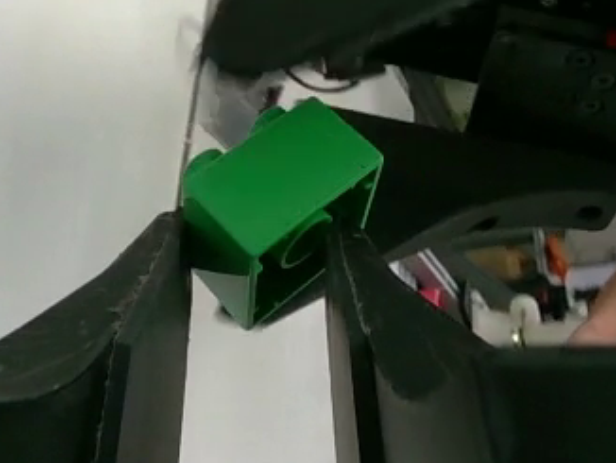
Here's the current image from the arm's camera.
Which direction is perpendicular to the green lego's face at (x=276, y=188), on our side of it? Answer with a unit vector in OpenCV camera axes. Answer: [0.07, -0.42, -0.91]
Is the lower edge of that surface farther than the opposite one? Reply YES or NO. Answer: NO
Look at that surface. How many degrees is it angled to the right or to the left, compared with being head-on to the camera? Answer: right by 2 degrees
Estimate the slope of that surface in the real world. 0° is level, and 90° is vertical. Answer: 61 degrees
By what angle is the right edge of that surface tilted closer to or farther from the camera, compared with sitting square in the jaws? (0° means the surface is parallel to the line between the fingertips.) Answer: farther by 3 degrees
